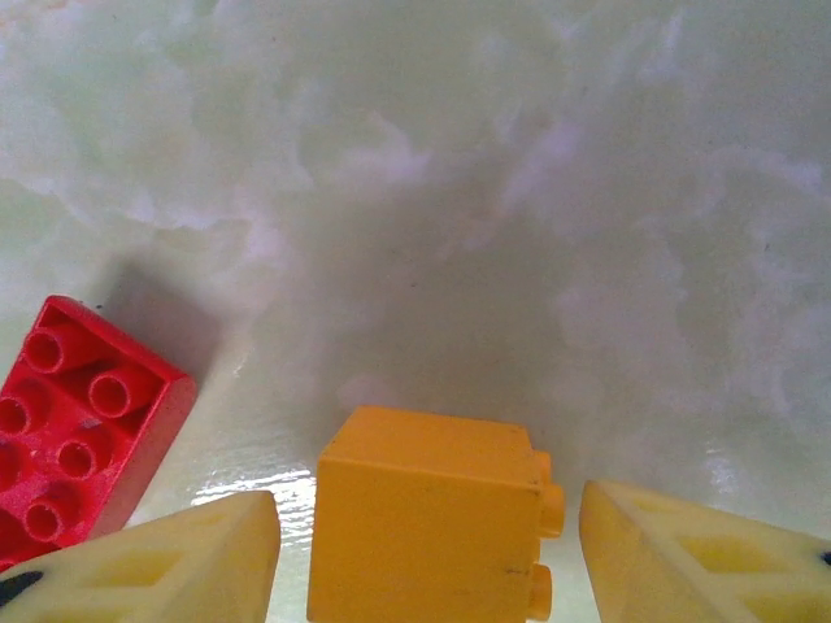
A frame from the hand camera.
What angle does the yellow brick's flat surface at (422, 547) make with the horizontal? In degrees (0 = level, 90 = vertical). 2°
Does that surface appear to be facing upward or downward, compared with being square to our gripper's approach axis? Upward
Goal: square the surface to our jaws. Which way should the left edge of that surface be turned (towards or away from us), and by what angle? Turn it towards us by 5°
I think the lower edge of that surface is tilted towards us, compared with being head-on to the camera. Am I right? No
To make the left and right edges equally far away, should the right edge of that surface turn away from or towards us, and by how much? Turn it away from us by 6°
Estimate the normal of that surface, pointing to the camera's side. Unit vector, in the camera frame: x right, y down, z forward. (-0.10, 0.08, -0.99)
